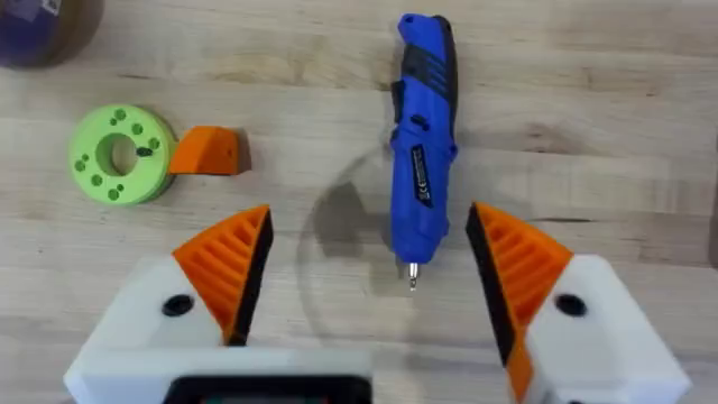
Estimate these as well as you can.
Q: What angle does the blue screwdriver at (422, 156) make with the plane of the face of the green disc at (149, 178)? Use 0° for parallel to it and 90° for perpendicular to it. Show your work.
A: Ends: upper (432, 14); lower (412, 289)
Axis, lower to upper (right, down, forward): [0.07, -1.00, -0.02]
Other normal: [-0.05, 0.05, -1.00]
Result: 2 deg
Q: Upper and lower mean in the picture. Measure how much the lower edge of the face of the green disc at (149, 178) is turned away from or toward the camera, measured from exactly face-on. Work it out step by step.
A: Normal (right, down, forward): [-0.05, 0.05, -1.00]
Result: 0 deg
